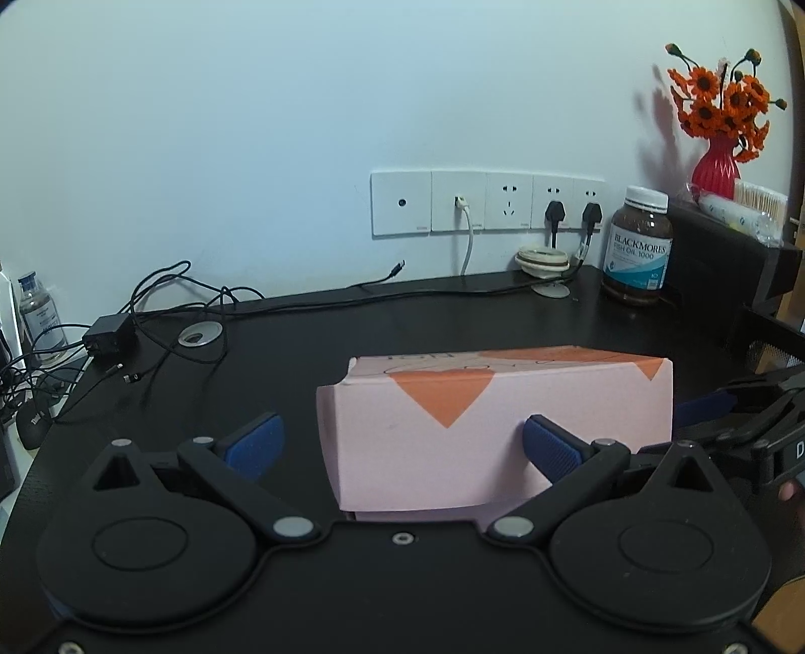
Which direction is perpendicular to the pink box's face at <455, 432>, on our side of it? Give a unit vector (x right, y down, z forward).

(0.01, -0.14, -0.99)

